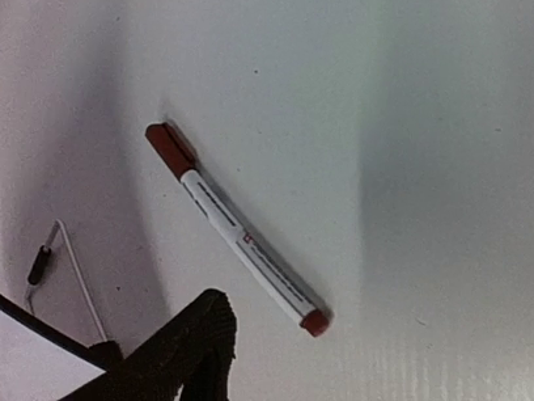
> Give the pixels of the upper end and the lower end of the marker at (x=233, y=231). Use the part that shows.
(x=153, y=123) and (x=323, y=332)
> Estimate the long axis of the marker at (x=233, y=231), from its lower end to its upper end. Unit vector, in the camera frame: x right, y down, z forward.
[-0.59, -0.65, 0.48]
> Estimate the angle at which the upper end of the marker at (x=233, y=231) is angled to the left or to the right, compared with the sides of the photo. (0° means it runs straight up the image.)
to the left by 39°
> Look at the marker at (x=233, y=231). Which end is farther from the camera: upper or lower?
the upper end
